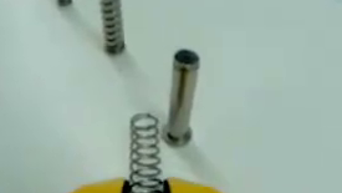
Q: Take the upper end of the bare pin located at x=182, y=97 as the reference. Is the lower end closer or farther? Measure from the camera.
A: Farther.
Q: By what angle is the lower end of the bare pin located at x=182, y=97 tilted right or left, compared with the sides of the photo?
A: 8° left.
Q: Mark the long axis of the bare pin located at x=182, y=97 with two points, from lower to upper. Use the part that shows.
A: x=175, y=144 and x=188, y=49
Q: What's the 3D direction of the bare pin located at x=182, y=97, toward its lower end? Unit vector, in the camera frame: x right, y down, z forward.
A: x=-0.06, y=0.66, z=0.75
